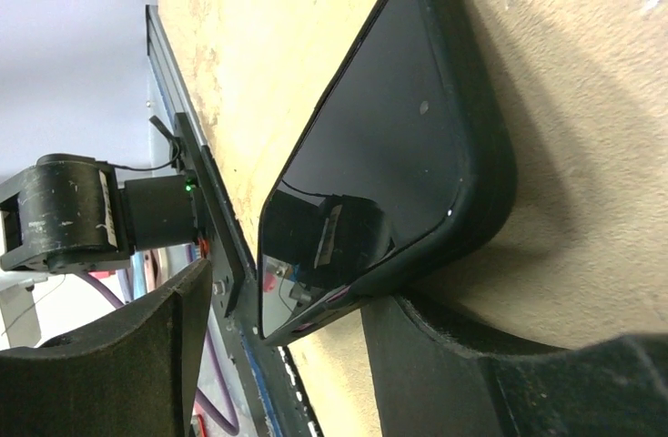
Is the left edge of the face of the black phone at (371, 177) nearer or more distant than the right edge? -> more distant
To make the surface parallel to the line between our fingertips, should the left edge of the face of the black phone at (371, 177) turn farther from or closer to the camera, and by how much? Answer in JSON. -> {"turn": "closer", "degrees": 68}
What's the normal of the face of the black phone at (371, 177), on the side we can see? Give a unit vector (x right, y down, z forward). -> (-0.88, -0.03, -0.47)
